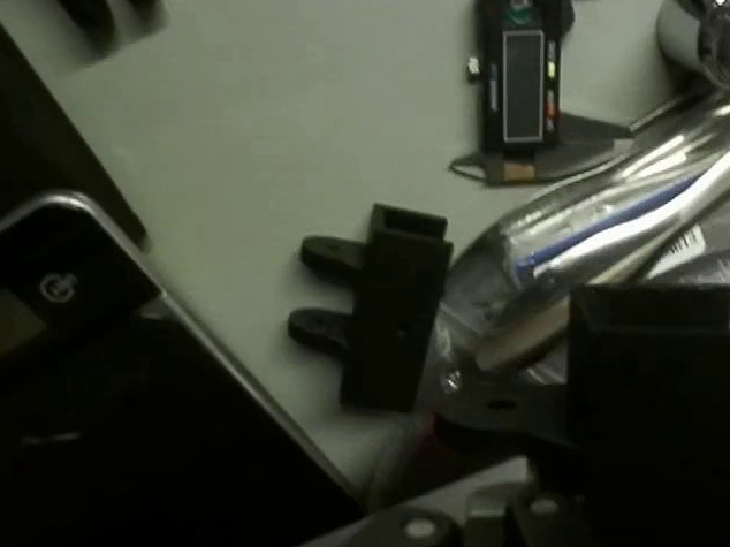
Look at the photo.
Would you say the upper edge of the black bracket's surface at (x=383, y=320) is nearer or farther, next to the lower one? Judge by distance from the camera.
nearer
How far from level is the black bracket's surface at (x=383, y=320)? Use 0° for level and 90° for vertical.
15°
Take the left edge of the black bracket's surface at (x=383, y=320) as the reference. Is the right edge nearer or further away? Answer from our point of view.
nearer
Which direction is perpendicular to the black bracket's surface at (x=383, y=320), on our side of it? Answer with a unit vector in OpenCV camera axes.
x=-0.28, y=0.28, z=-0.92
